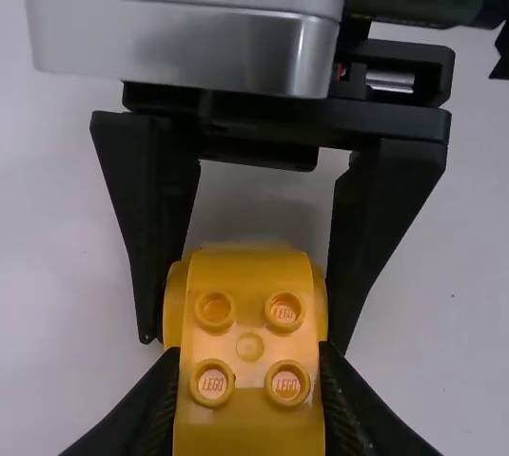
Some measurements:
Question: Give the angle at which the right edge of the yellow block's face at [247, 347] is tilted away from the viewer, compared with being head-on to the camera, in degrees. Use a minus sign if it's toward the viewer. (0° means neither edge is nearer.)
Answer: 2

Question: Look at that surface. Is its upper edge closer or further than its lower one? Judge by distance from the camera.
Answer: further

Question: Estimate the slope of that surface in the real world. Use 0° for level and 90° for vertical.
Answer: 1°

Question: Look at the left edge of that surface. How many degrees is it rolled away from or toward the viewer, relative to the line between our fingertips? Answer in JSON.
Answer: {"direction": "toward", "degrees": 2}

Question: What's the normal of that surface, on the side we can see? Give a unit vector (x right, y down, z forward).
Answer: [0.04, -0.55, -0.83]

